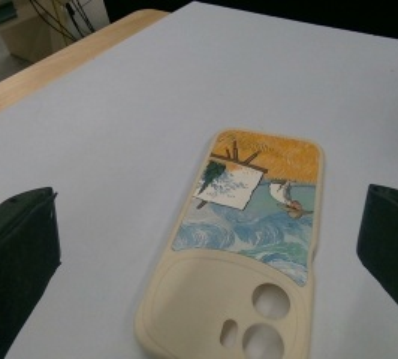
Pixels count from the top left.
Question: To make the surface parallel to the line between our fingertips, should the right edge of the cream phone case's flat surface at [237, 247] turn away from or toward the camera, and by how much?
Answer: Turn it away from the camera by 4°

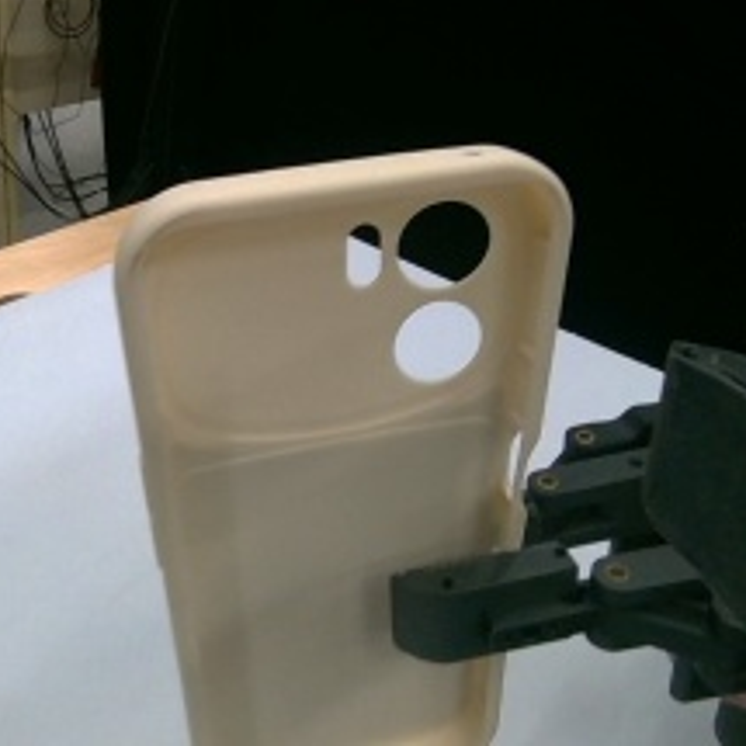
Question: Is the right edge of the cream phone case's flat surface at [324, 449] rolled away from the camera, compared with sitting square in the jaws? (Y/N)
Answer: Y

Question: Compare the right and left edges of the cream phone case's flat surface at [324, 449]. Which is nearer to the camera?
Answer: Left

